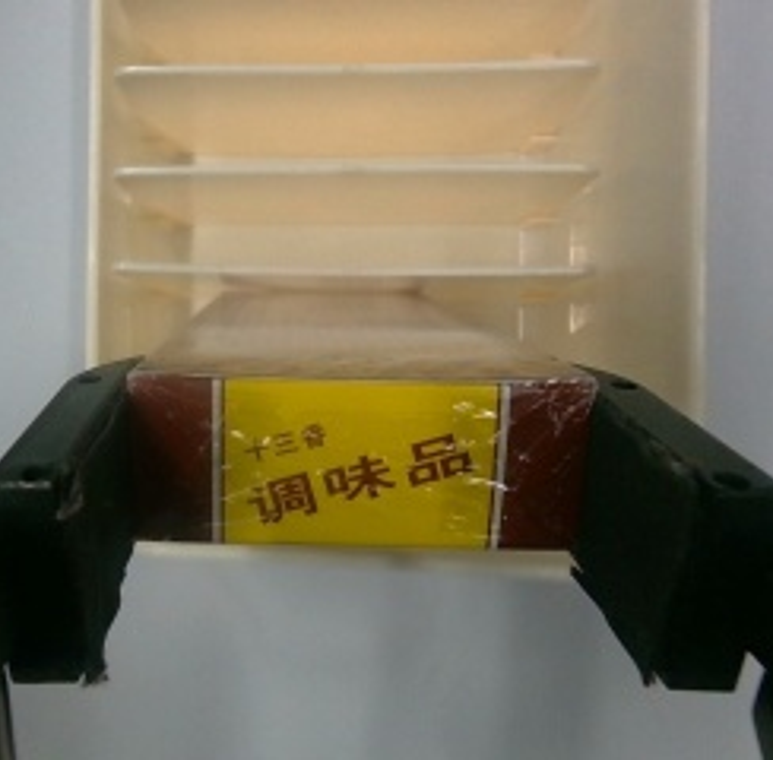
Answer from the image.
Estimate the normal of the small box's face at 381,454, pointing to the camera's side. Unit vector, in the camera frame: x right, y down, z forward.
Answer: x=0.15, y=0.24, z=-0.96
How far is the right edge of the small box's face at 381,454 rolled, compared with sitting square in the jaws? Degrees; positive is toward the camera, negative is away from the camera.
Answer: 1
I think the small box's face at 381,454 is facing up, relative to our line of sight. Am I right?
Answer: no
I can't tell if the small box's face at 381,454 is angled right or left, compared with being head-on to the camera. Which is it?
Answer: right
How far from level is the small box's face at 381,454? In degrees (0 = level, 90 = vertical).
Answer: 13°
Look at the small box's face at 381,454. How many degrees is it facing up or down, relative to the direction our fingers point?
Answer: up by 4°
